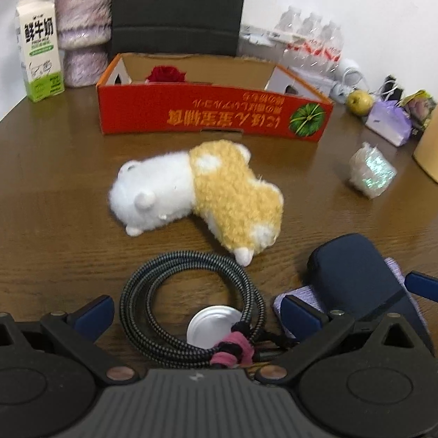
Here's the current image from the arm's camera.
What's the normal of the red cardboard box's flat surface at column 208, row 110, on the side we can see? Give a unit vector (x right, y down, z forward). (0.19, 0.76, -0.63)
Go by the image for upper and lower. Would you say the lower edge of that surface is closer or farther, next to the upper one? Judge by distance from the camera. farther
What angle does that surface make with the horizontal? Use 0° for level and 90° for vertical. 88 deg
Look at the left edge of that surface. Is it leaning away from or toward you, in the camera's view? toward
